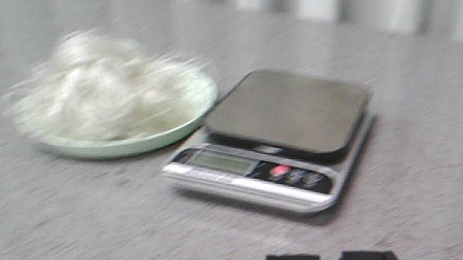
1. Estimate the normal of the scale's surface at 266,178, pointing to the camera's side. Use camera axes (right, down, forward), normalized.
x=-0.09, y=-0.81, z=-0.58
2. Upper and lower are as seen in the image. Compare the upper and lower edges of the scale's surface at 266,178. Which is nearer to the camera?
lower
